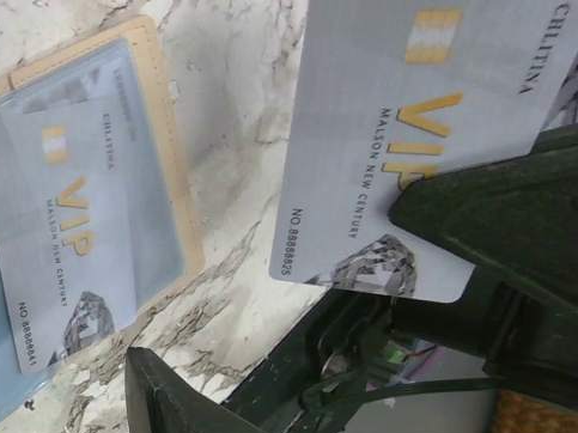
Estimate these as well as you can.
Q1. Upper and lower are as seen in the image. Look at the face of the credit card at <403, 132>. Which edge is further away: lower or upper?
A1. the lower edge

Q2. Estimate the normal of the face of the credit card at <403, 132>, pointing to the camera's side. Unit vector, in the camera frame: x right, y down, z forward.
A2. x=-0.08, y=0.45, z=-0.89

